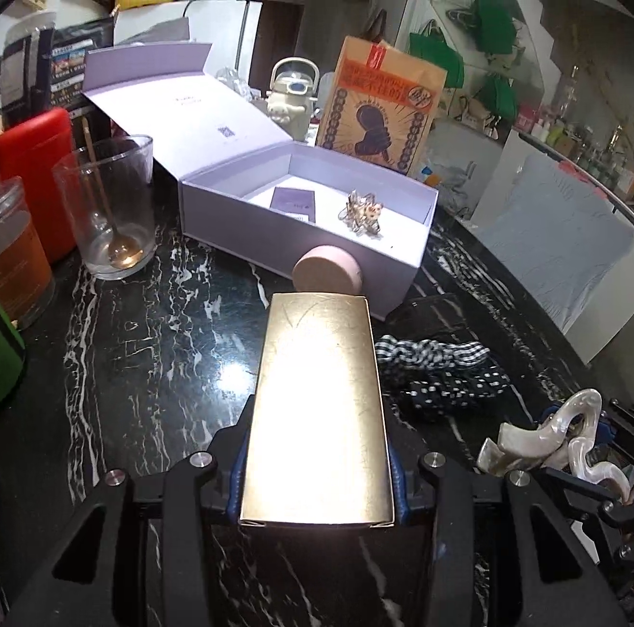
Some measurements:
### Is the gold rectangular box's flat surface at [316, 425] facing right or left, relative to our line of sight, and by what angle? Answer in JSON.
{"direction": "right", "degrees": 2}

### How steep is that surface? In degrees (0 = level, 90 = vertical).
9 degrees

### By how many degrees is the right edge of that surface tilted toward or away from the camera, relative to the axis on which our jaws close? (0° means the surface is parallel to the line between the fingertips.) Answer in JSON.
{"direction": "away", "degrees": 1}

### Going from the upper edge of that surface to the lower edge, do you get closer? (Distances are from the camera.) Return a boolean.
true

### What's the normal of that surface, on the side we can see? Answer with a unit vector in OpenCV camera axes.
(0.04, -0.73, -0.68)

